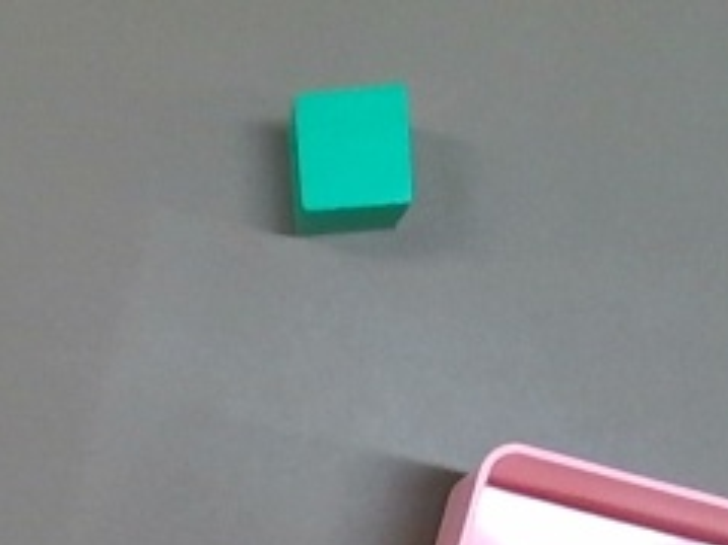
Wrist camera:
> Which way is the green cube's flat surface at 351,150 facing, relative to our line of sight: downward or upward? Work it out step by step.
Normal (right, down, forward): x=0.01, y=-0.18, z=-0.98
Result: upward
